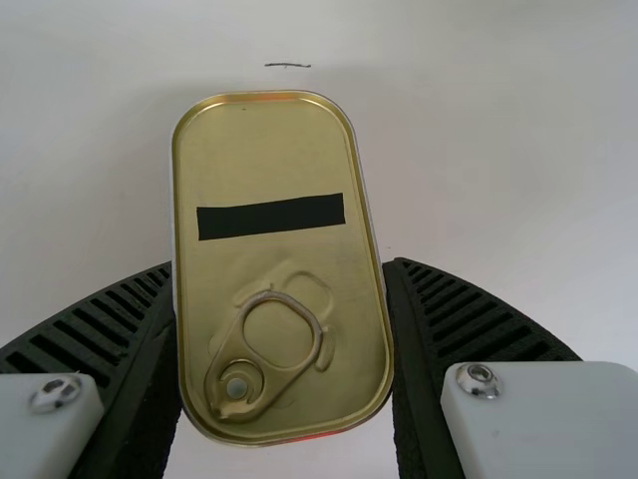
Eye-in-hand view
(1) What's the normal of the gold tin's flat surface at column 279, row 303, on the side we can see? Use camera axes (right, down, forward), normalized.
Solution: (0.13, -0.19, -0.97)
